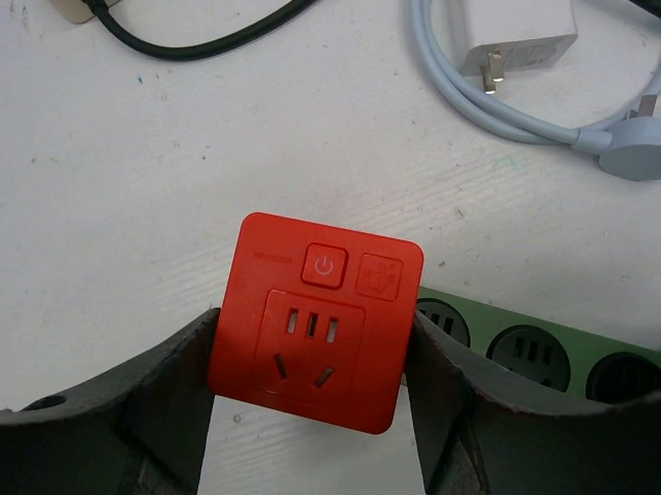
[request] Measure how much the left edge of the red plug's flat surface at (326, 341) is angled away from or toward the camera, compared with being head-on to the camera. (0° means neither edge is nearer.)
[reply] away by 4°
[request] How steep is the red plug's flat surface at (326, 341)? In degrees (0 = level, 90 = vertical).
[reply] 2°
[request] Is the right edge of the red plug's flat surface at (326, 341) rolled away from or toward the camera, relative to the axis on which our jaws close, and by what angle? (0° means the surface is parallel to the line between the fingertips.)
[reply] toward by 4°
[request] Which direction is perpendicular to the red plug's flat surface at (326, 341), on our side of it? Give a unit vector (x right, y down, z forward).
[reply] x=-0.07, y=-0.09, z=-0.99
